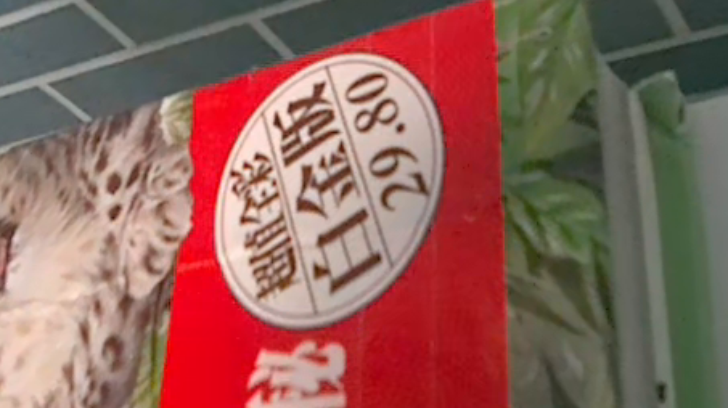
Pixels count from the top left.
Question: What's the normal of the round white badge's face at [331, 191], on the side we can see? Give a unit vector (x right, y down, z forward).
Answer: x=-0.54, y=-0.37, z=-0.76

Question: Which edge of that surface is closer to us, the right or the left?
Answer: Right

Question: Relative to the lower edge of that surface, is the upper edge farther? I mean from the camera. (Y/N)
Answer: Y

